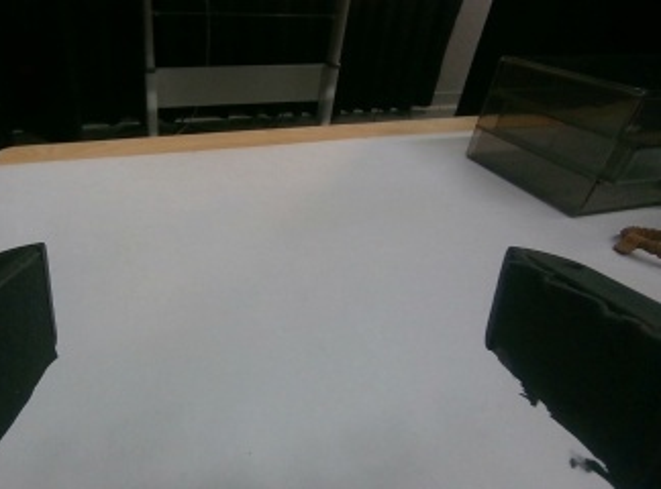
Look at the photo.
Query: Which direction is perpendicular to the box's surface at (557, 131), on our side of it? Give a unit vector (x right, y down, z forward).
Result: x=-0.87, y=0.12, z=-0.49
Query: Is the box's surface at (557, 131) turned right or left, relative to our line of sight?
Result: Left
